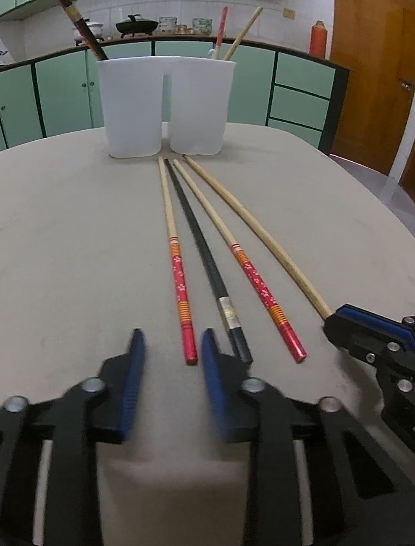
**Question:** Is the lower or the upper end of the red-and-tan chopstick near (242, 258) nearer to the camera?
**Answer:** the lower end

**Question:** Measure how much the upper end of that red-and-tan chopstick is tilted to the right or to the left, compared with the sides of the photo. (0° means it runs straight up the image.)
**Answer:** 33 deg to the left

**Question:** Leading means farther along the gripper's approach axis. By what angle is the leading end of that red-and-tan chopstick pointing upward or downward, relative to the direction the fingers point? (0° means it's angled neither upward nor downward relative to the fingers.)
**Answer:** 33 deg upward

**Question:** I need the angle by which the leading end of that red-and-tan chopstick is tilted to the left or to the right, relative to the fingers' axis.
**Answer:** 19 deg to the left

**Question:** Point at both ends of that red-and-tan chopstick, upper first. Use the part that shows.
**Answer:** (173, 160) and (302, 361)

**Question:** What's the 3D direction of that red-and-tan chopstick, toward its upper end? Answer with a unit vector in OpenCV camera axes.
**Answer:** x=-0.36, y=-0.71, z=0.60

